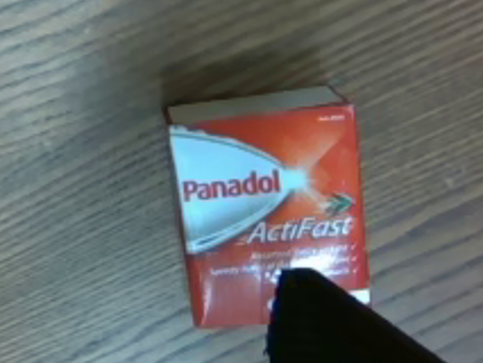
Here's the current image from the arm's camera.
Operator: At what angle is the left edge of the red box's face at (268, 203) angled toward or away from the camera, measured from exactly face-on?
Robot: Toward the camera by 11 degrees.
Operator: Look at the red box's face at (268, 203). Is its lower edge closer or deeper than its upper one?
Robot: Deeper.
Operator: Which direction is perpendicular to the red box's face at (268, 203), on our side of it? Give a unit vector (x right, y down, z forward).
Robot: (0.15, 0.27, -0.95)
